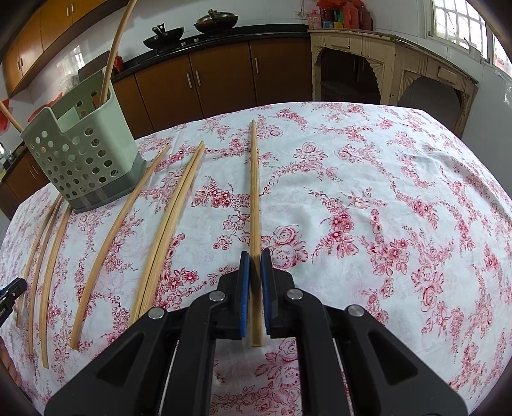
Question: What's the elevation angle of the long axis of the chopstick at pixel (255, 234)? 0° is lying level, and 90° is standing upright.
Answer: 1°

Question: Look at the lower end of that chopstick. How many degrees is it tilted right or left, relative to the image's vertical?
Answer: 1° right

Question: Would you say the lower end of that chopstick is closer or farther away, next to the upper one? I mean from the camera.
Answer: closer

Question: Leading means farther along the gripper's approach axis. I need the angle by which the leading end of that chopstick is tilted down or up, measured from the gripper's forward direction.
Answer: 34° up

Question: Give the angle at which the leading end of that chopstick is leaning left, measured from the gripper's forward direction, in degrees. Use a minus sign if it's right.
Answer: 1

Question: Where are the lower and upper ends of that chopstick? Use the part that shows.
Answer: (257, 346) and (253, 120)

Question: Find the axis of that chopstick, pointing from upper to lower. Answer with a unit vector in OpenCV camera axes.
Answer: [0.01, 0.75, -0.66]

